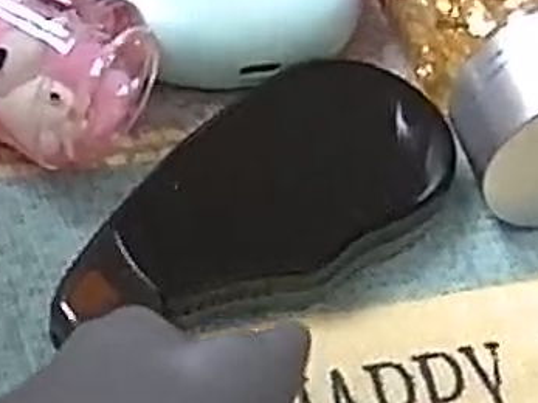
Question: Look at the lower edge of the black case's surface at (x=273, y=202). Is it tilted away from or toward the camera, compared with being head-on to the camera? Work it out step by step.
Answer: Normal (right, down, forward): (0.21, -0.61, -0.77)
Result: Toward.

